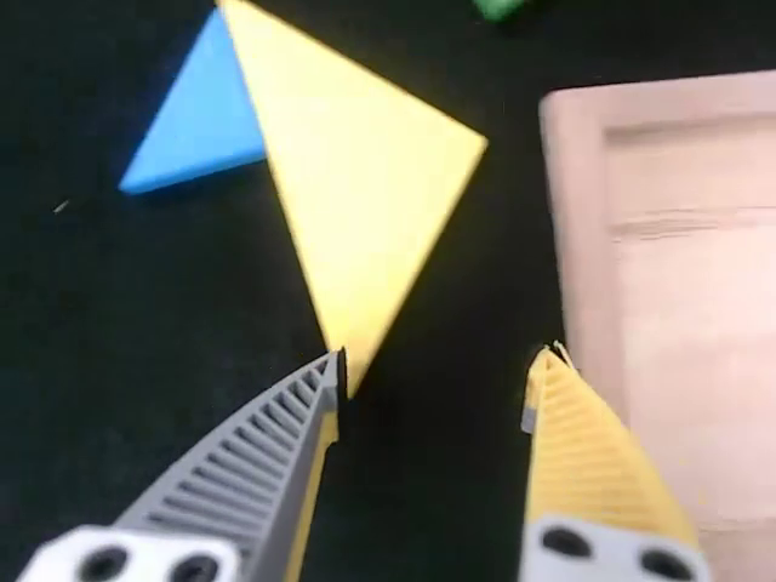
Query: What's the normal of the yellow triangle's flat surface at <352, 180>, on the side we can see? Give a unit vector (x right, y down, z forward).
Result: (0.08, 0.00, -1.00)
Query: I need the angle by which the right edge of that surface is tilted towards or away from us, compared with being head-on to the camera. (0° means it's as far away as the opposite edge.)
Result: Away from us by 1°
